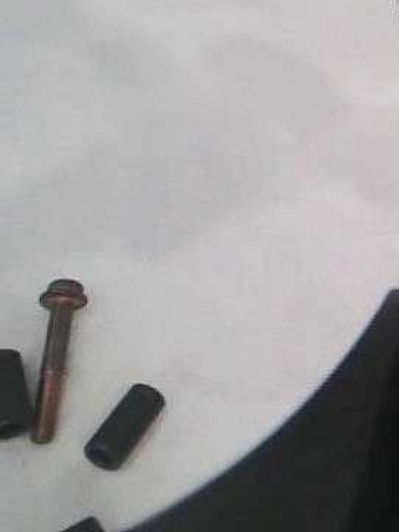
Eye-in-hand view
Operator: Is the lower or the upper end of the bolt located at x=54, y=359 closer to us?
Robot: Lower
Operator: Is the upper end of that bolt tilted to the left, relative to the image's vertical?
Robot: Nope
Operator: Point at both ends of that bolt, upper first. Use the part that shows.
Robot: x=68, y=279 and x=41, y=443
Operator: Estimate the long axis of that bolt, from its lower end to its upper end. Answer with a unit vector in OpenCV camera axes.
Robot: x=0.02, y=-0.88, z=0.48
